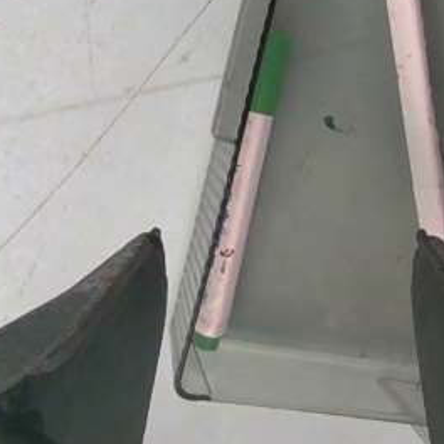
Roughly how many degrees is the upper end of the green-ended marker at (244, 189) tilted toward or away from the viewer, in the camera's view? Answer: toward by 7 degrees
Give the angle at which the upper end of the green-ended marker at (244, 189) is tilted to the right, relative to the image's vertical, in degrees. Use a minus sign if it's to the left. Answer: 13
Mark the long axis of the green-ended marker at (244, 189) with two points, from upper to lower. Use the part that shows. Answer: (279, 32) and (207, 350)
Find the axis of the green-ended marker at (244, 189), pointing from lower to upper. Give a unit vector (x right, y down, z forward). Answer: x=0.21, y=-0.96, z=-0.17
